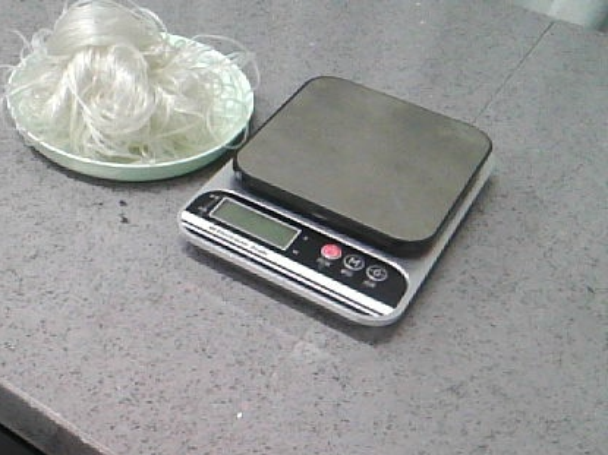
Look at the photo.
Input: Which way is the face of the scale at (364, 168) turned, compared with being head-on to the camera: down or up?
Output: up
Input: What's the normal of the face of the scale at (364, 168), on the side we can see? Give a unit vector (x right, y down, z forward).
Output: (0.20, -0.74, -0.65)
